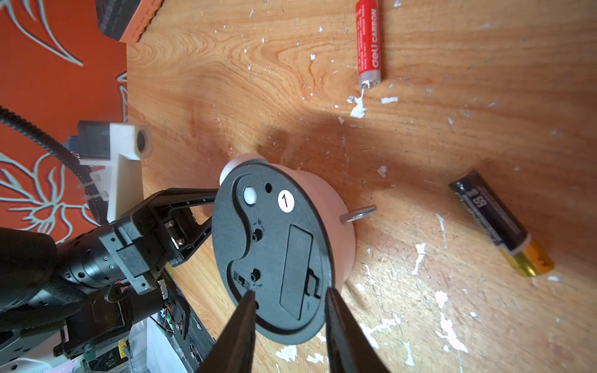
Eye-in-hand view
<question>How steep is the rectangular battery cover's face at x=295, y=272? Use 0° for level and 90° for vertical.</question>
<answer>2 degrees</answer>
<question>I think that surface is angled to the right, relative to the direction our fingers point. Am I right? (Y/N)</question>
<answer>N</answer>
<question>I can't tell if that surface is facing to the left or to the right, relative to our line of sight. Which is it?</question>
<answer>Left</answer>
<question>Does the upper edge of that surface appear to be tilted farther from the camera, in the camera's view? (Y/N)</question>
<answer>N</answer>
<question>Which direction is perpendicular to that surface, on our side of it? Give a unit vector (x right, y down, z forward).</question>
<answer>(-0.59, 0.09, -0.80)</answer>
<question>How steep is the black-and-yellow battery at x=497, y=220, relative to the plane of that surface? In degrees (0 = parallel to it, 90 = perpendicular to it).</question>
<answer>0 degrees</answer>
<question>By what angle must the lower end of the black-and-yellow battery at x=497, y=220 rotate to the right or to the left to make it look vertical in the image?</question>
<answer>Turn it left by 37 degrees</answer>
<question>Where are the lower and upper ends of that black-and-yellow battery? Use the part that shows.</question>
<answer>x=538, y=275 and x=464, y=175</answer>
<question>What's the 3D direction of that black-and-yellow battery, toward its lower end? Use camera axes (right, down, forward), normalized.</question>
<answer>(0.46, 0.86, -0.24)</answer>
